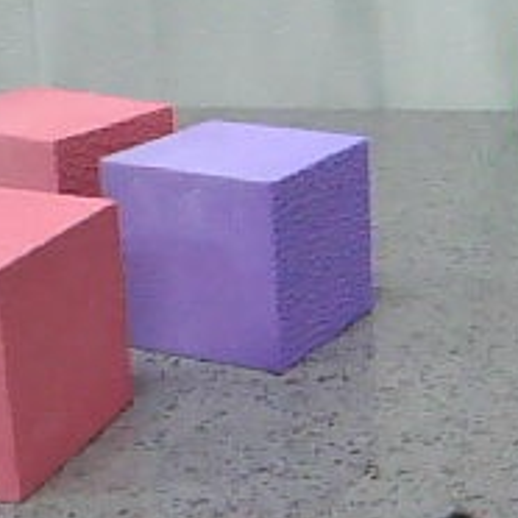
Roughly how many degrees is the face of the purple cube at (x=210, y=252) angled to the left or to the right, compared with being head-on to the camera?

Left by 35°.

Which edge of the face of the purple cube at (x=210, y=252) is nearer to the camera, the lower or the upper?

Upper.

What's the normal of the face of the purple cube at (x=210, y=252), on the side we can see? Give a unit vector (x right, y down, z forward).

[-0.51, 0.30, -0.80]

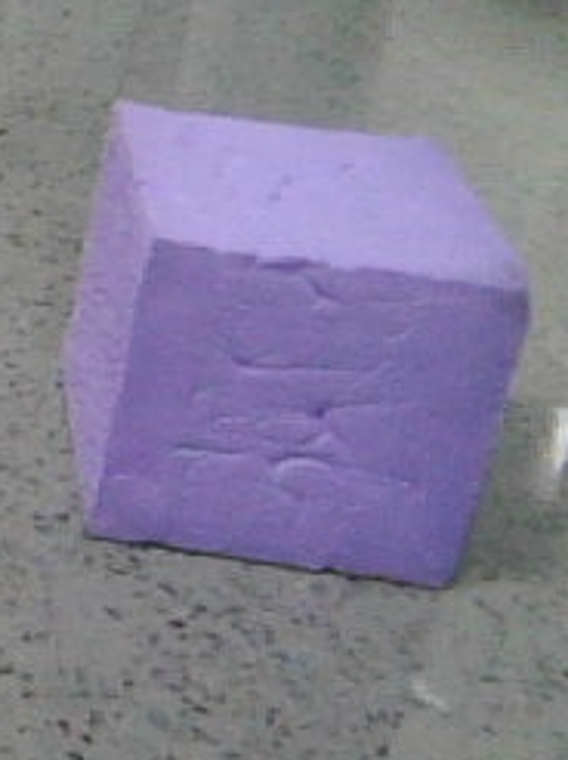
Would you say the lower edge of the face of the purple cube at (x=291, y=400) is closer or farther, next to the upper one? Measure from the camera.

Farther.

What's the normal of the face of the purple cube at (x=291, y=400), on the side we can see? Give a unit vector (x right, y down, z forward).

[0.17, 0.50, -0.85]

